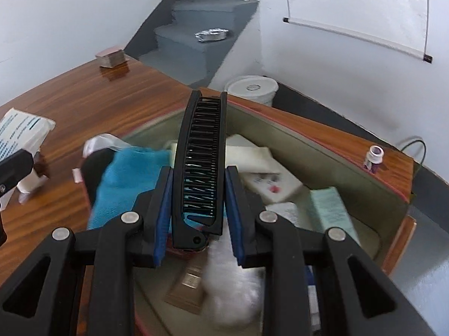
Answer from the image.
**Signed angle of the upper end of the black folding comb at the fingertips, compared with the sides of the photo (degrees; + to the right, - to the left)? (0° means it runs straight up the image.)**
4

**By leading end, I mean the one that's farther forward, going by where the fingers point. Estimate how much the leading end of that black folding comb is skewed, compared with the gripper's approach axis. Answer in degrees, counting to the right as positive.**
5

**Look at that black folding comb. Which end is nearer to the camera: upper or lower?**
Lower.

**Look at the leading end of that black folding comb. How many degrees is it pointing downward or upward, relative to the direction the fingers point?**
35 degrees up.

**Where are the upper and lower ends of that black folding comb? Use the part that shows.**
(205, 90) and (193, 251)

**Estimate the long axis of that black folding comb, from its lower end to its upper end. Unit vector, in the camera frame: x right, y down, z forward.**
[0.01, -0.89, 0.46]

